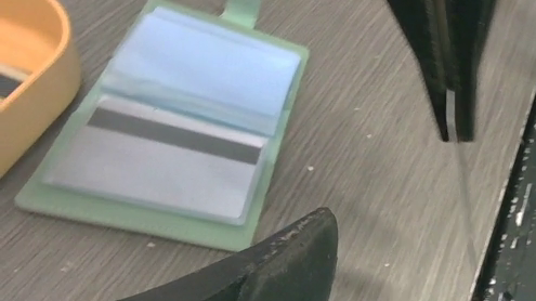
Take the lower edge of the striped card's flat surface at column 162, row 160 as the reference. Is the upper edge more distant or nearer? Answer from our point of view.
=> More distant
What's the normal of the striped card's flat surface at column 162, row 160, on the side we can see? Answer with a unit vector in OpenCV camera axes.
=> x=0.10, y=-0.51, z=-0.85
